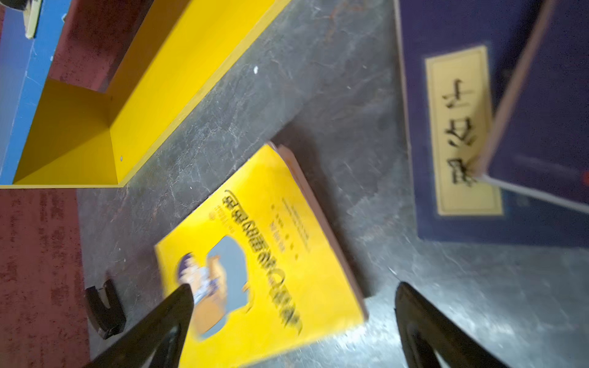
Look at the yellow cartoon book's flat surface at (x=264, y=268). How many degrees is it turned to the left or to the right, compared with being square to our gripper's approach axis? 34 deg left.
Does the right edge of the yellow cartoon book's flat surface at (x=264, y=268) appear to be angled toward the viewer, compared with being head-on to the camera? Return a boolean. True
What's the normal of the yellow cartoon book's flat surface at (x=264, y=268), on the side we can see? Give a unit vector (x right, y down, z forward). (-0.49, 0.02, -0.87)
